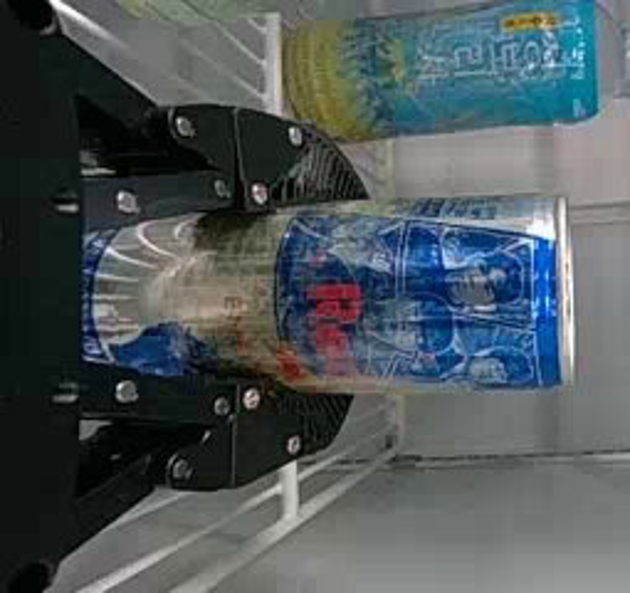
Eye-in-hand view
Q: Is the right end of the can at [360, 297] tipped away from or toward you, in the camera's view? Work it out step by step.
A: Ends: right [575, 293]; left [84, 302]
Axis, left to right (right, down, forward): x=0.88, y=-0.02, z=-0.48
Result: Toward me
